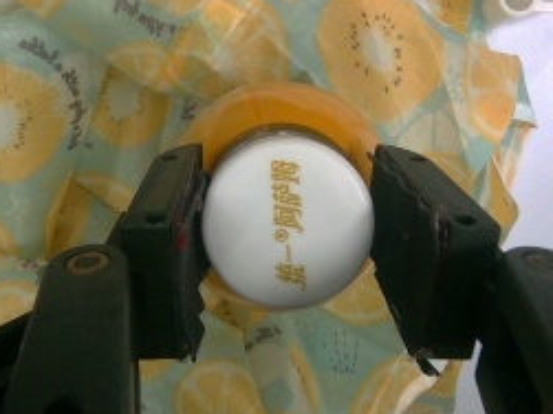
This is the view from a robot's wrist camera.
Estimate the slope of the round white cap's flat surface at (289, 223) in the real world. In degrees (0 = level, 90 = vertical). 1°
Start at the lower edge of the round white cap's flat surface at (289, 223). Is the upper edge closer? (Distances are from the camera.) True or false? true
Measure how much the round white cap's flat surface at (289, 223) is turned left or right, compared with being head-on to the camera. right by 3°
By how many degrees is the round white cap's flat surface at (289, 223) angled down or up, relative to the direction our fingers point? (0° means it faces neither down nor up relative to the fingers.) up by 13°
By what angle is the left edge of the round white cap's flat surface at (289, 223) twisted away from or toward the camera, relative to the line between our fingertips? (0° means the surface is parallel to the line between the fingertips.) away by 2°
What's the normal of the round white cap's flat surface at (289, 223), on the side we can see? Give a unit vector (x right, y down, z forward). [0.03, 0.16, -0.99]
